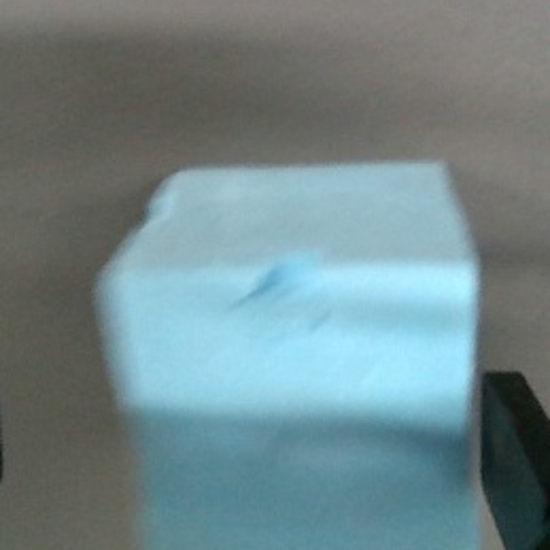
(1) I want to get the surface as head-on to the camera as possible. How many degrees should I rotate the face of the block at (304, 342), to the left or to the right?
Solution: Turn it 1 degree right
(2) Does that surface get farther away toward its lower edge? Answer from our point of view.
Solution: Yes
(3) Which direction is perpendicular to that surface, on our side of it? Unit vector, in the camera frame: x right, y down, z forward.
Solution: x=-0.05, y=0.40, z=-0.92
